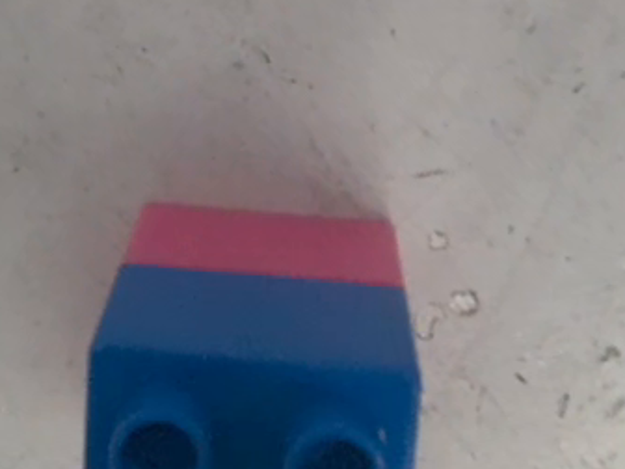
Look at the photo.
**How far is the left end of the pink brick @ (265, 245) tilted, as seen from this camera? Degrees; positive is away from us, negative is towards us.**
-3

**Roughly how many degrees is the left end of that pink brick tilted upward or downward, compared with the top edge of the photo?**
Upward by 5 deg.

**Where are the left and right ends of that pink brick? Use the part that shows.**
(129, 232) and (403, 258)

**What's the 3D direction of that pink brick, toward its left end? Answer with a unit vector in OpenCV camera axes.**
x=-0.99, y=-0.08, z=-0.09

